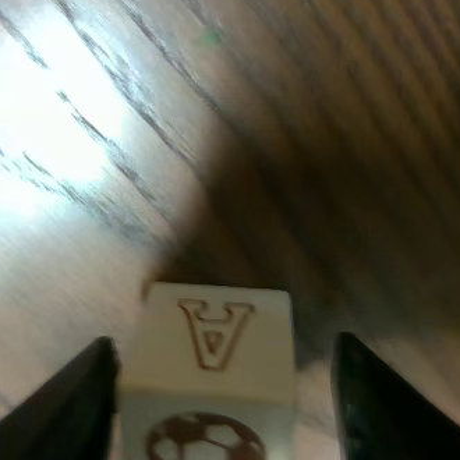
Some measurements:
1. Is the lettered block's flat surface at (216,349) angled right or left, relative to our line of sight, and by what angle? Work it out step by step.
Normal (right, down, forward): [0.04, -0.86, -0.50]
Result: Right by 2 degrees.
